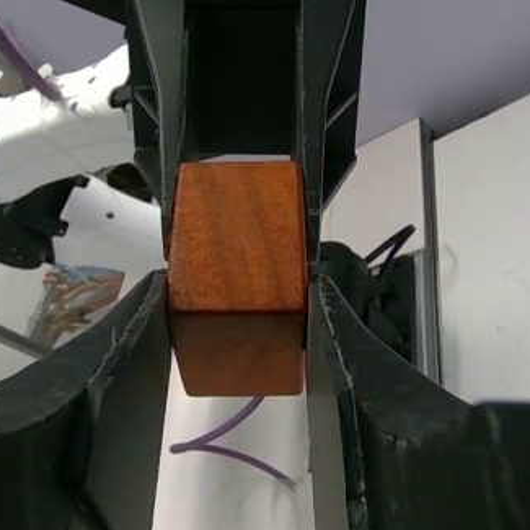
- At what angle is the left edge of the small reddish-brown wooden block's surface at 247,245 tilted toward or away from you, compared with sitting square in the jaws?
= toward me by 2 deg
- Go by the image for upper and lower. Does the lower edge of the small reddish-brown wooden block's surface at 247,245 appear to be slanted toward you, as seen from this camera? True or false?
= true
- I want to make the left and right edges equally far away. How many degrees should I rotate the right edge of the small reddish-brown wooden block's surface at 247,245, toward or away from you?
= 0 deg
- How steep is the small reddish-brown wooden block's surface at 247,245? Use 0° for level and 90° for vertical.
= 46 deg
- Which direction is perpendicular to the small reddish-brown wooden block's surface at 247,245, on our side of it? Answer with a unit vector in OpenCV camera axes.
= (0.02, -0.51, -0.86)
